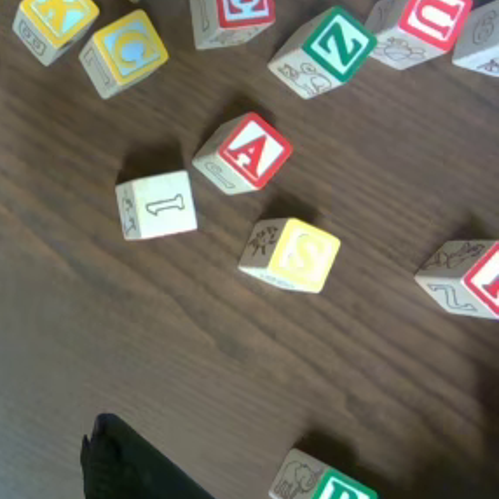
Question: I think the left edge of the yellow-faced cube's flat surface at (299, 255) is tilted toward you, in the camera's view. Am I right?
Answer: yes

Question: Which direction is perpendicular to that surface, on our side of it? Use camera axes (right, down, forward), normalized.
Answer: [0.47, 0.02, -0.88]

